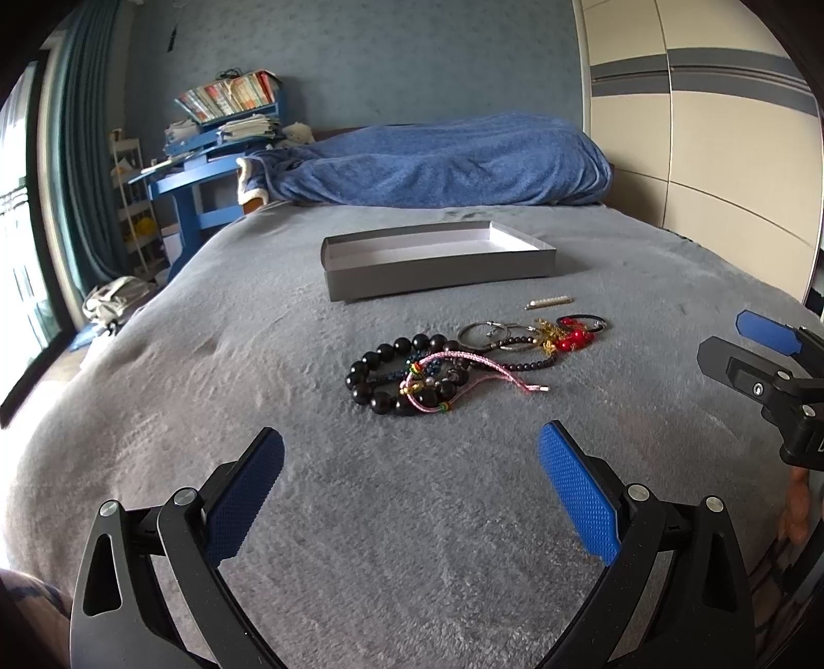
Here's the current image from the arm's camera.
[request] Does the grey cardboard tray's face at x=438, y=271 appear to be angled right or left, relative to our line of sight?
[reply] right
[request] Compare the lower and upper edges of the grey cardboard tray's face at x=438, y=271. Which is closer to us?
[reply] the upper edge
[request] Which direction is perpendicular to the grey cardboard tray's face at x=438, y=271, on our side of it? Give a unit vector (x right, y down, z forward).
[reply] (0.25, 0.52, -0.82)
